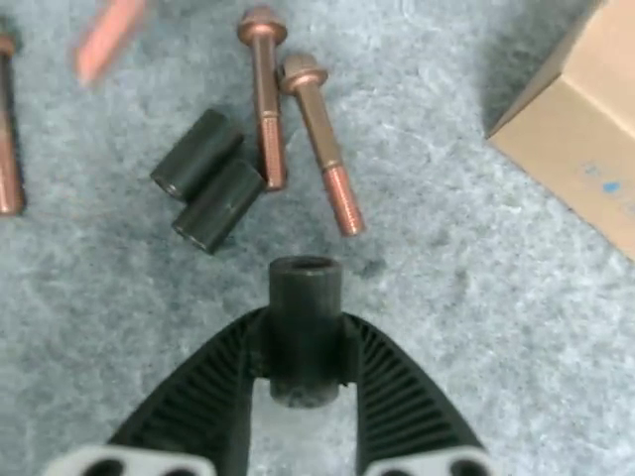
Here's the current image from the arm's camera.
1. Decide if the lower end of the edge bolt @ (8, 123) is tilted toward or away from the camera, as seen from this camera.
toward
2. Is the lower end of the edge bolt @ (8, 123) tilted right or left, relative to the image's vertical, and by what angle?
right by 2 degrees
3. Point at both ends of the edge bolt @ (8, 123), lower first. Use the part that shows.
(12, 215) and (6, 25)
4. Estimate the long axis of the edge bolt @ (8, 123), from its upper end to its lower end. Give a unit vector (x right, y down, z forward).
(0.18, 0.97, -0.19)
